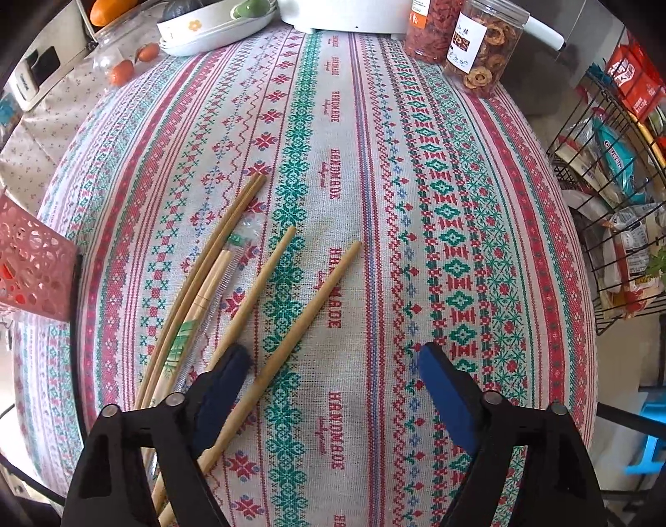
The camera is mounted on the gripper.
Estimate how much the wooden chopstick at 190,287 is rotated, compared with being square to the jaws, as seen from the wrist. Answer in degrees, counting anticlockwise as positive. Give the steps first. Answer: Ends: upper 262,174; lower 140,410
Axis, lower to upper (right, down, forward): [0.44, -0.85, 0.29]
Fingers: [0.01, -0.20, 0.98]
Result: -29
